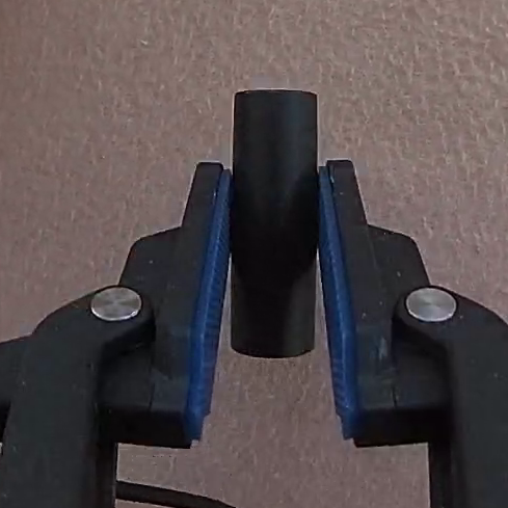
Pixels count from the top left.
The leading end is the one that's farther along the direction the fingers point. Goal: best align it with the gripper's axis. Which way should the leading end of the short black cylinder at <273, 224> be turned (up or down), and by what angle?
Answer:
Turn it 65 deg down
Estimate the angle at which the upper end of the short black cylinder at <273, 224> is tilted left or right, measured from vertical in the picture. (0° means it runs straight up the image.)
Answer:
1 deg left
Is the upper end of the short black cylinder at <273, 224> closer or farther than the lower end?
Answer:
Closer
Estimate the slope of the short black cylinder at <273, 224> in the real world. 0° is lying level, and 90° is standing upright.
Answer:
11 deg
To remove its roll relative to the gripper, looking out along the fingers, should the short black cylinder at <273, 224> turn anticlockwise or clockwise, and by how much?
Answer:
Turn it 1 deg clockwise
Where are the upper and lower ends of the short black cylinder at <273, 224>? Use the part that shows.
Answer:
<272, 89> and <275, 358>
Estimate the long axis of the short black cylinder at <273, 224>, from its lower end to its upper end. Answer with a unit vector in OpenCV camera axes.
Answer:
x=-0.01, y=-0.98, z=-0.19
